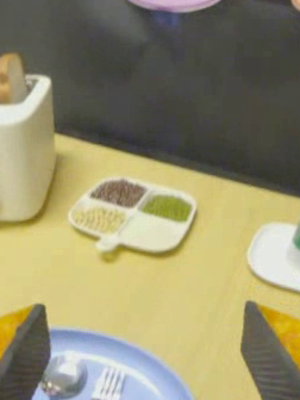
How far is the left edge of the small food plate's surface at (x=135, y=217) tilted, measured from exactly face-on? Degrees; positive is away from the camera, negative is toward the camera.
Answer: -8
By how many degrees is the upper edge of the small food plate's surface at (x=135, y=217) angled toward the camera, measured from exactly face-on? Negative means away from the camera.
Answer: -52
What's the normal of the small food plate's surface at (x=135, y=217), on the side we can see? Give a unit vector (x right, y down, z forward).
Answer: (0.10, -0.82, -0.56)
